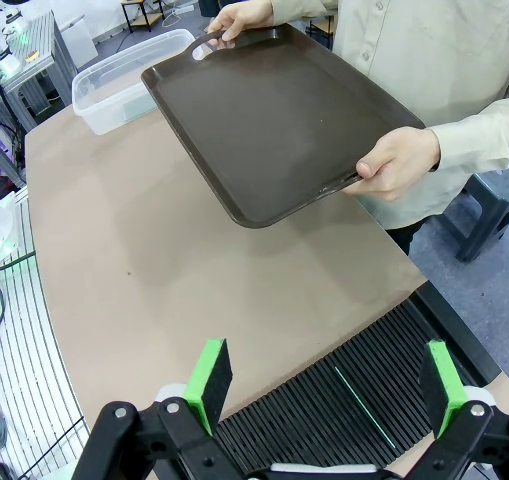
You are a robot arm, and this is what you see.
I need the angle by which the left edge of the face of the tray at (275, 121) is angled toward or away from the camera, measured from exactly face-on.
3 deg away

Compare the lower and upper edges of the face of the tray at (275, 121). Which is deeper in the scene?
upper

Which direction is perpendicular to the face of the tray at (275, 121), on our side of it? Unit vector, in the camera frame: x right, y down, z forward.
[-0.10, -0.49, -0.87]

